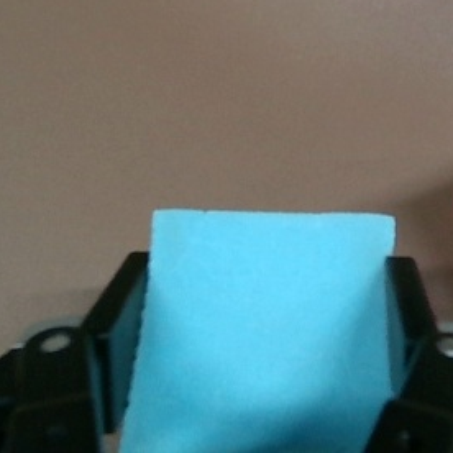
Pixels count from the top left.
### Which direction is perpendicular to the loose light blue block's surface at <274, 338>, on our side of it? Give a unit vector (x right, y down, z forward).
(-0.04, -0.29, -0.96)

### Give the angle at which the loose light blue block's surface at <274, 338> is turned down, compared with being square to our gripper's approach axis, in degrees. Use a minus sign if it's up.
-36

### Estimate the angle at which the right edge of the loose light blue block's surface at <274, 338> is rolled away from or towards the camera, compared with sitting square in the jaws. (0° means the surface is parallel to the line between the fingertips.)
away by 5°

